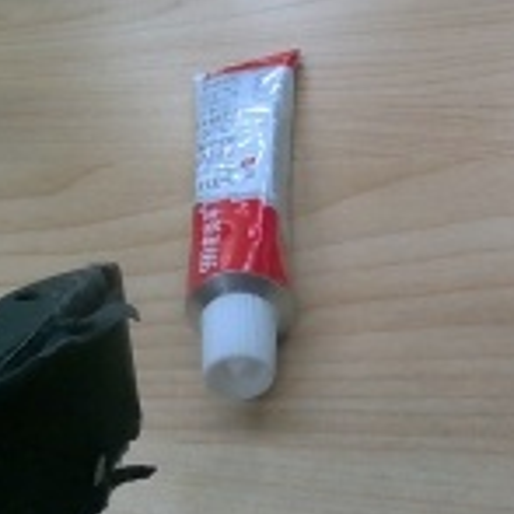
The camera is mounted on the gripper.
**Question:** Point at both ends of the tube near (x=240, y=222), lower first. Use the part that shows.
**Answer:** (x=238, y=397) and (x=243, y=46)

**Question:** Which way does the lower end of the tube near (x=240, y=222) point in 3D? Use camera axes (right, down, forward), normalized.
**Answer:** (0.01, 0.66, -0.75)

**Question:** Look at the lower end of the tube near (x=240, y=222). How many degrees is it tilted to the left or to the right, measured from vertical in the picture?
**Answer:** to the left by 1°

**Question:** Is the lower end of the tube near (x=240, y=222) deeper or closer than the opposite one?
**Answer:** closer

